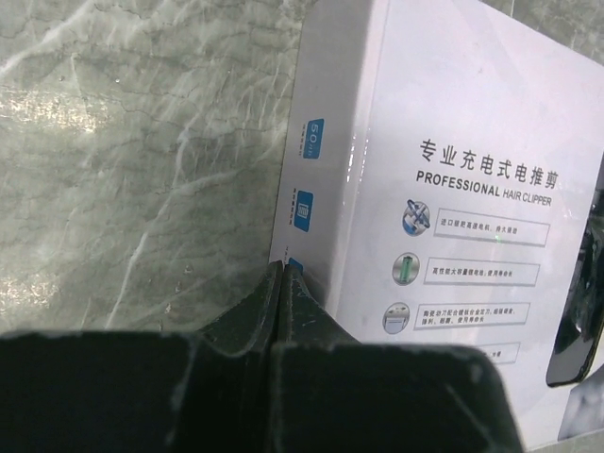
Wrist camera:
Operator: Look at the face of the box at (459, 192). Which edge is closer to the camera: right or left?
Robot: left
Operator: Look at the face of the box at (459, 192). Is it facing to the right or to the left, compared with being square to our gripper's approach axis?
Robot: right
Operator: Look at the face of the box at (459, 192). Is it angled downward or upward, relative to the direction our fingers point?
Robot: up
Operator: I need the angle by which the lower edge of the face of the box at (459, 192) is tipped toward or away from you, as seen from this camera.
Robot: 8° away
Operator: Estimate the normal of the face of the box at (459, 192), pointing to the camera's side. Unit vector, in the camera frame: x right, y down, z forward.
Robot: [0.40, 0.16, -0.90]
